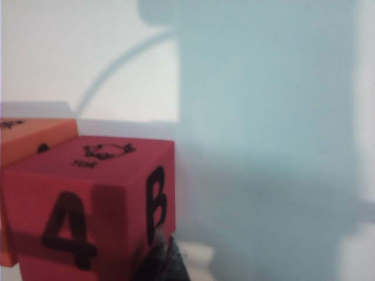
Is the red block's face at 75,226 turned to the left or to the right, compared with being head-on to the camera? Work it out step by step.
Normal (right, down, forward): (-0.23, 0.25, -0.94)
Result: Left.
